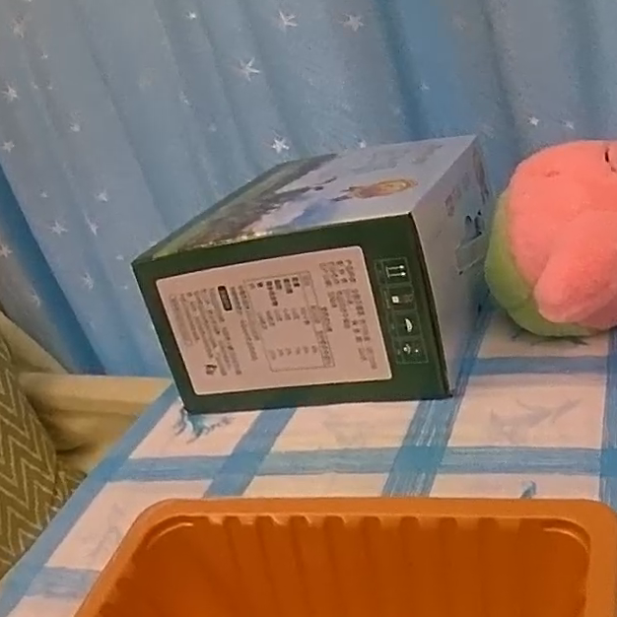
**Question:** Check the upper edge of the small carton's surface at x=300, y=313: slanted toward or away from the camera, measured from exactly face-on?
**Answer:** toward

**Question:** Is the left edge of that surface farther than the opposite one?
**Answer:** yes

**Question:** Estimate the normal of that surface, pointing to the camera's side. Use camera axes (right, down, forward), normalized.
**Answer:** (-0.34, 0.39, -0.86)

